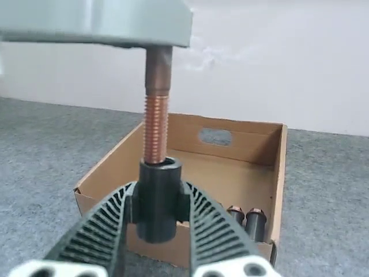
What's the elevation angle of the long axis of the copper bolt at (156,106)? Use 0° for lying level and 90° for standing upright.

76 deg

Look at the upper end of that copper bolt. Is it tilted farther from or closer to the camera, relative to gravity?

farther

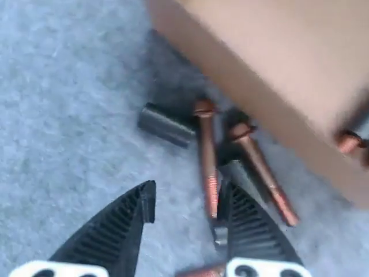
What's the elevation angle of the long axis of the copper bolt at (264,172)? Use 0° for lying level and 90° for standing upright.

2 deg

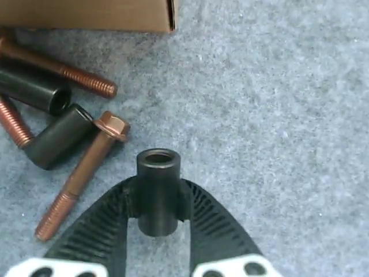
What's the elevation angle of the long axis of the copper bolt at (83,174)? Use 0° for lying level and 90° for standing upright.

3 deg

